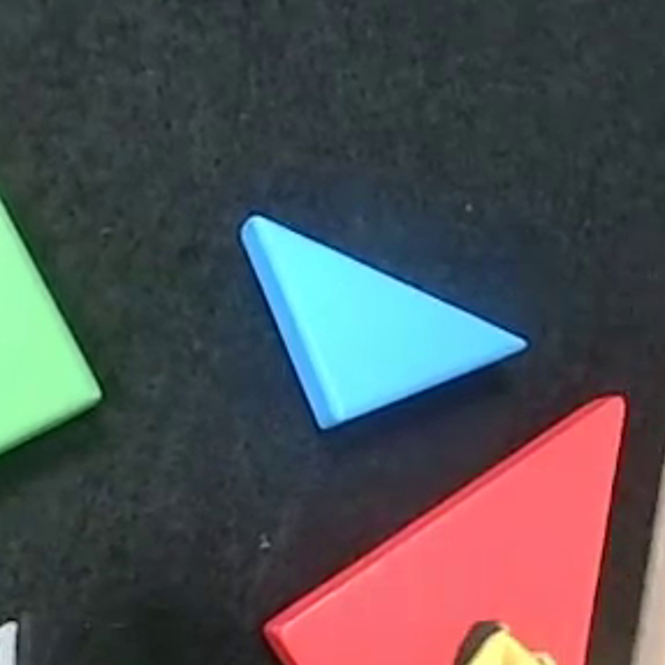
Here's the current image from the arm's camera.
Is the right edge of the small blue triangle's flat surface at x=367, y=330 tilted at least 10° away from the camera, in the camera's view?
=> yes
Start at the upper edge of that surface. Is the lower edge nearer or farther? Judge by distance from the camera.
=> nearer
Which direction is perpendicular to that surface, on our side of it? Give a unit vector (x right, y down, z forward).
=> [0.34, -0.25, -0.91]
